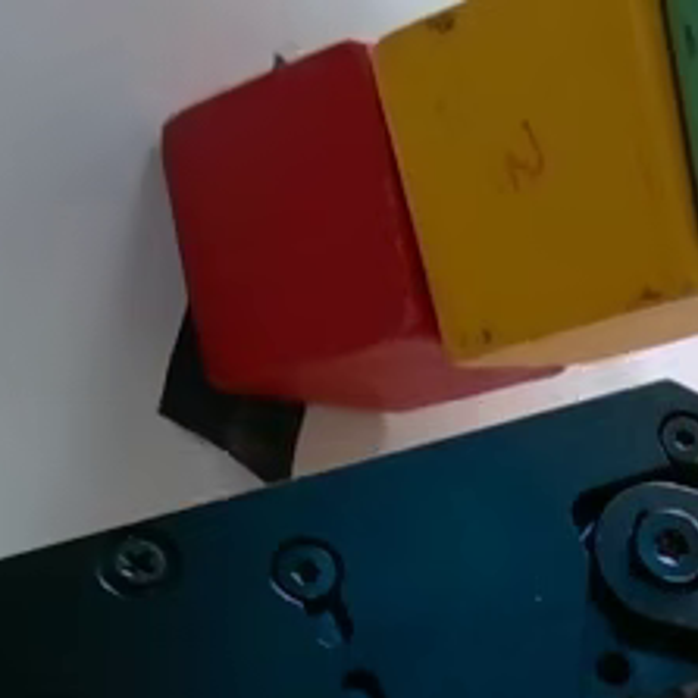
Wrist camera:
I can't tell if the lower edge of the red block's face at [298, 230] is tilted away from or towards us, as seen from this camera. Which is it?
Towards.
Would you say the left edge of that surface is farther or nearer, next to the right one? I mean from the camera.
Farther.
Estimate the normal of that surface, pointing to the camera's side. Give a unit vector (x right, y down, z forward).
(-0.65, -0.07, -0.76)
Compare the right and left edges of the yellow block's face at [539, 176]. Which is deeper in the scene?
Left.
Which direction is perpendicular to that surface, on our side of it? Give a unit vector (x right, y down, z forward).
(-0.67, 0.04, -0.74)
